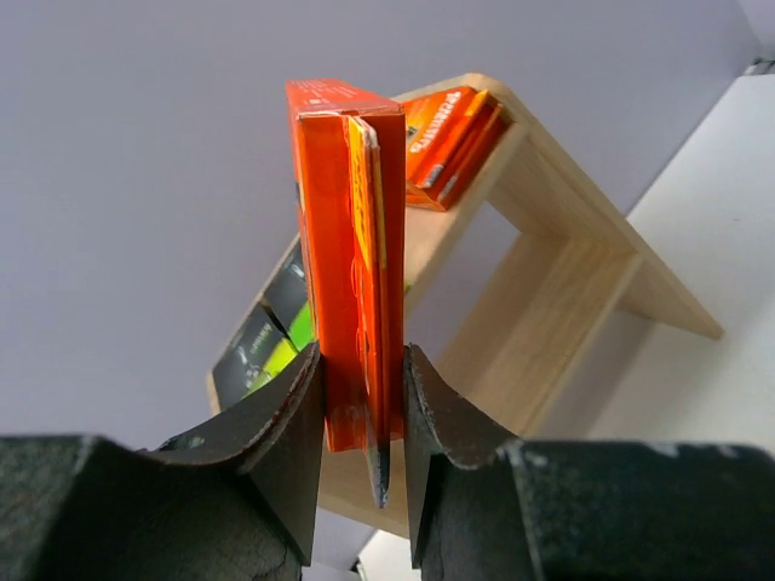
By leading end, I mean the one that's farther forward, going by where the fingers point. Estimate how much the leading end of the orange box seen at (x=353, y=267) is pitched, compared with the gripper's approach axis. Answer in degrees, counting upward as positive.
65
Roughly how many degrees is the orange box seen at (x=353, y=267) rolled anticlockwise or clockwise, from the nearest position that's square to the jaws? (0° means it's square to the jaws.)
Anticlockwise by 2 degrees
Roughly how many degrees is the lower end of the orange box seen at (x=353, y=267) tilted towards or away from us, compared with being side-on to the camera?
Away from us by 25 degrees
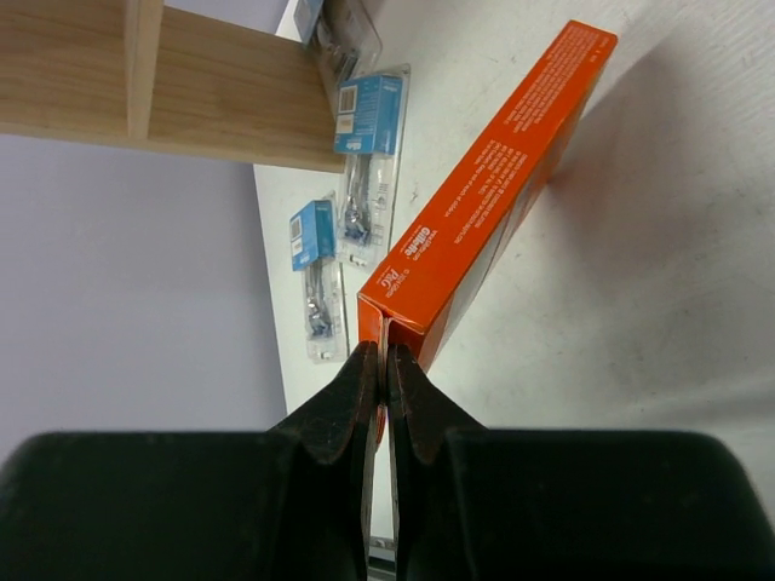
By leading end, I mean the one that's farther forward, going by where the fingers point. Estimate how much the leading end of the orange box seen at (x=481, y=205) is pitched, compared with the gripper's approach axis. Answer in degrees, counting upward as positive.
11
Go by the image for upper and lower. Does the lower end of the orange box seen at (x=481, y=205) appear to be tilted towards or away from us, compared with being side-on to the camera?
Towards us
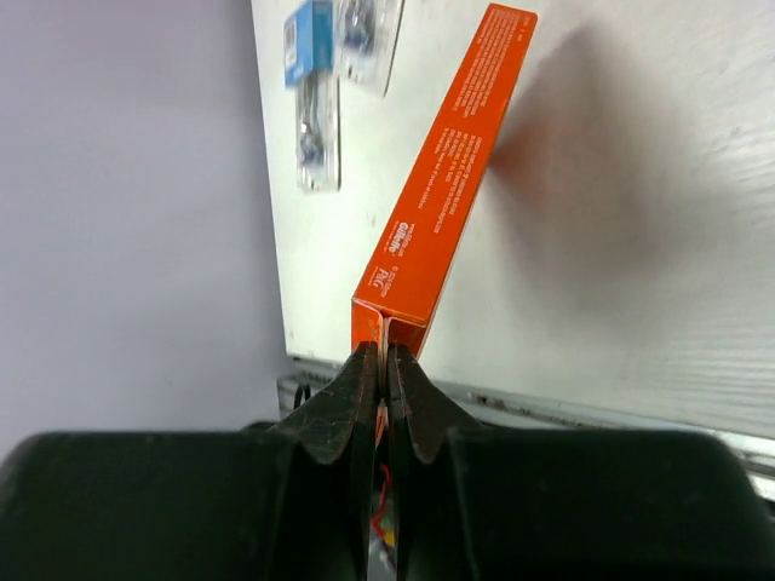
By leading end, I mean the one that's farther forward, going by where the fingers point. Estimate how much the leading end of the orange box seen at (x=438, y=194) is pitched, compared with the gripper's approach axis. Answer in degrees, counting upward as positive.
9
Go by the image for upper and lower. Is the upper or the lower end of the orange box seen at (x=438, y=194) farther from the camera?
The upper end
